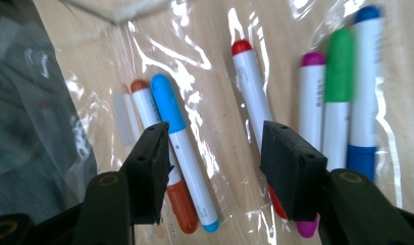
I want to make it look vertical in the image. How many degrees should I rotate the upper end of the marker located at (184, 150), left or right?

turn it 20 degrees right

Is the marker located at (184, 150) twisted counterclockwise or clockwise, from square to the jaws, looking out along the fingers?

counterclockwise

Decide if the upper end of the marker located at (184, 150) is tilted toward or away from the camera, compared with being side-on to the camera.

toward the camera

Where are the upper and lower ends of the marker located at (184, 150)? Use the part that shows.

(157, 74) and (213, 231)

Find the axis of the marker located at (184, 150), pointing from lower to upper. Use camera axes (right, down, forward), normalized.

(-0.32, -0.94, -0.10)

